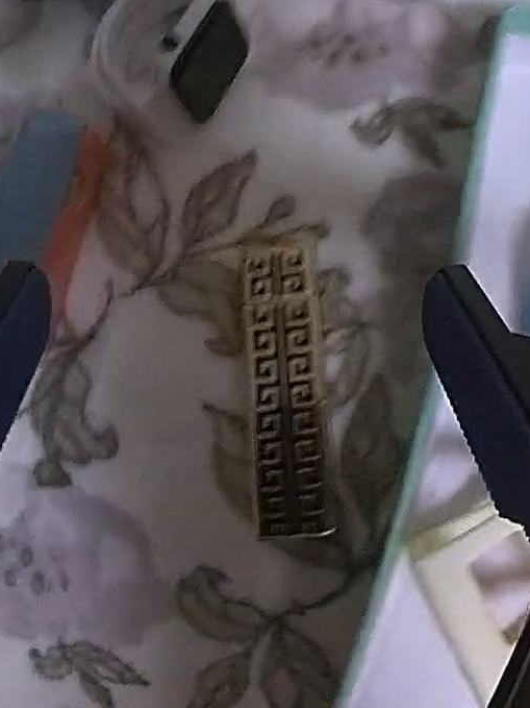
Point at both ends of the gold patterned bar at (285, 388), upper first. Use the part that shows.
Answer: (273, 231) and (296, 544)
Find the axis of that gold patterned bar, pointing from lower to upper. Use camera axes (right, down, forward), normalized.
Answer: x=-0.07, y=-0.99, z=0.13
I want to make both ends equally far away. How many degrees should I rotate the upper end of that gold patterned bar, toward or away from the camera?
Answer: turn it 5 degrees toward the camera
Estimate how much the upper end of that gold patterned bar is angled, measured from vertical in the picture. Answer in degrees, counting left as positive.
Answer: 4
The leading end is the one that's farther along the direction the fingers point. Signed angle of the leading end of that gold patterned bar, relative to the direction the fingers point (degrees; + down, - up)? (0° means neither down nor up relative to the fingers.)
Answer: -45
